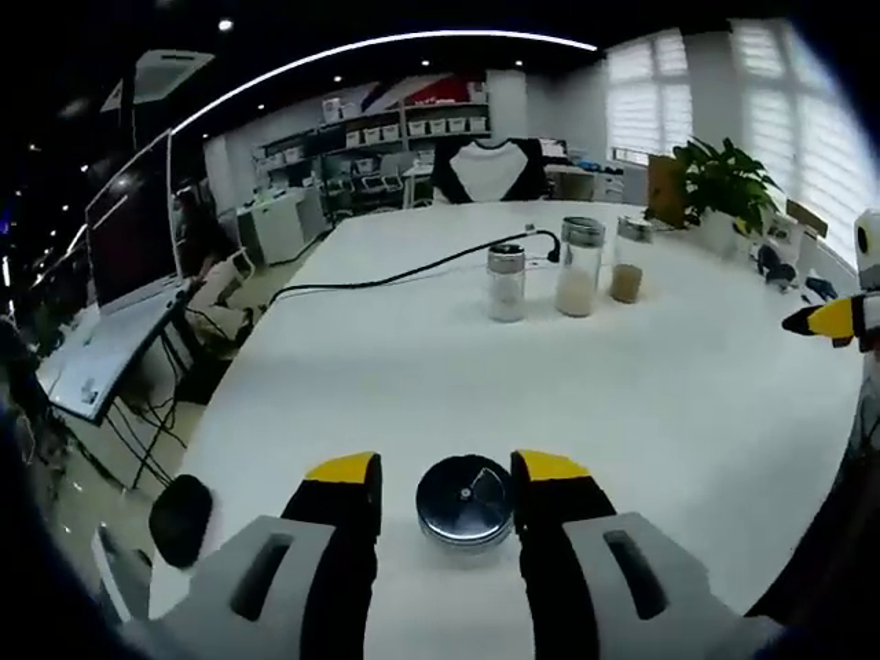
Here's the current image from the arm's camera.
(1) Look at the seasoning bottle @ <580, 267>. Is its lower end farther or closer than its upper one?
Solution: farther
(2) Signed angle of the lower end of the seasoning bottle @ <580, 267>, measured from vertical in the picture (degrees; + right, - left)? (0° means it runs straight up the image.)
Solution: -6
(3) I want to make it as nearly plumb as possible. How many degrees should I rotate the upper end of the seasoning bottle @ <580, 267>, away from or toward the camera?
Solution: 0 degrees
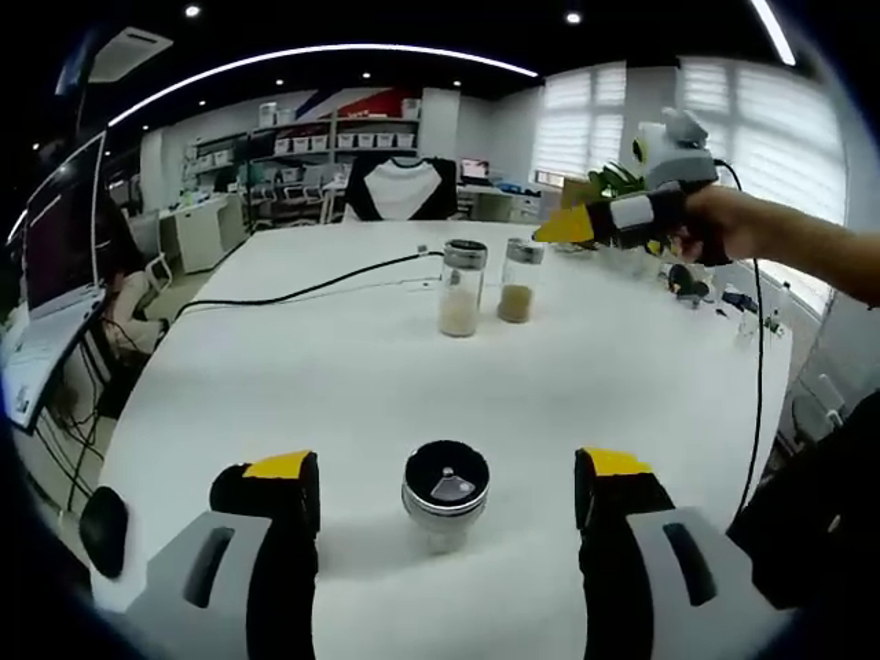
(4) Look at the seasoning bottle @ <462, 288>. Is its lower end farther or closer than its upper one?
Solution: farther
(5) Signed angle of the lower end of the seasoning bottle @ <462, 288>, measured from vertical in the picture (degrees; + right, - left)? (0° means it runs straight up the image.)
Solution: -7
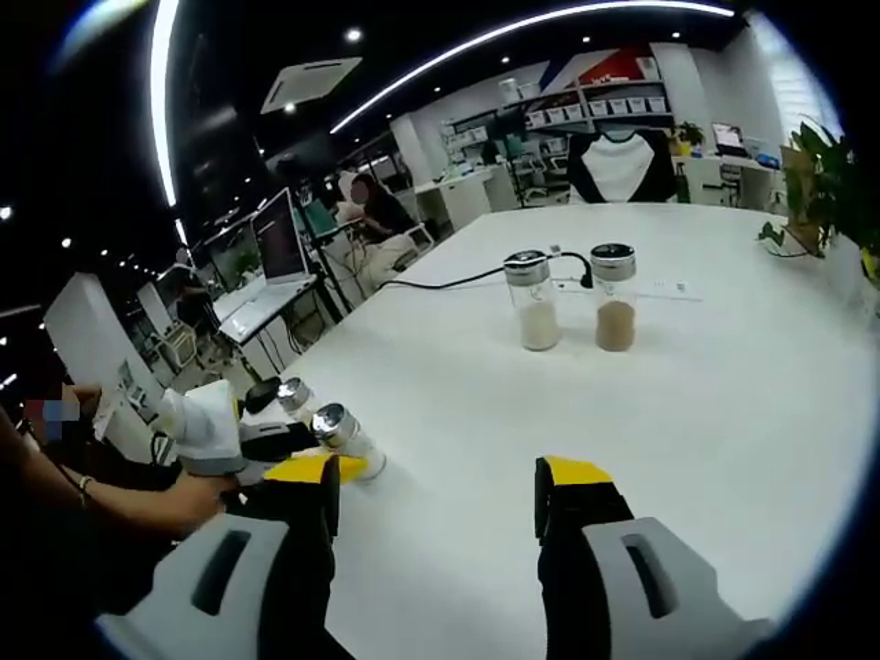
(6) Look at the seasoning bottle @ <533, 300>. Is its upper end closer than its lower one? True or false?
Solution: true
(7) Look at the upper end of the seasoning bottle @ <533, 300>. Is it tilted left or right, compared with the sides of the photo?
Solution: left
